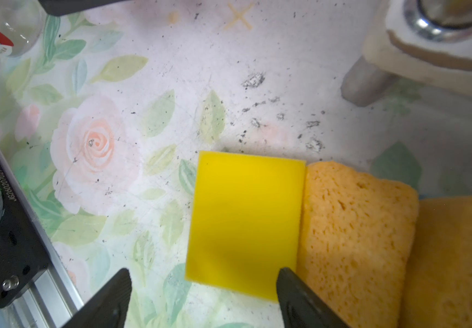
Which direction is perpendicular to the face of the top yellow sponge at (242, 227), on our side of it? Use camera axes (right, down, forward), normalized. [-0.06, -0.13, -0.99]
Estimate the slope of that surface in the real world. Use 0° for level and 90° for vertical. 1 degree
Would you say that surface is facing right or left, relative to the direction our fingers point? Left
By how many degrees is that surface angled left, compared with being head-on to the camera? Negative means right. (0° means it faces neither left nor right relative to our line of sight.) 2
